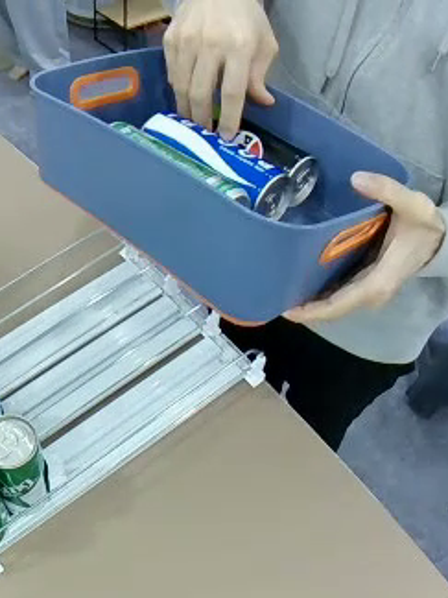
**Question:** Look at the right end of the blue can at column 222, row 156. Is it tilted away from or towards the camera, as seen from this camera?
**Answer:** towards the camera

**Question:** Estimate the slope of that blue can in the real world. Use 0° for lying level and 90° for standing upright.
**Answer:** 3°

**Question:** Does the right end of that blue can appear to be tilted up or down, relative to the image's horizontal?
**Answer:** down

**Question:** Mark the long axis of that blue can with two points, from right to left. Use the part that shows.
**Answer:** column 293, row 200 and column 149, row 116

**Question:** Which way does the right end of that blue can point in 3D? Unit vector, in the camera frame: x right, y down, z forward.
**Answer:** x=0.76, y=0.56, z=-0.34

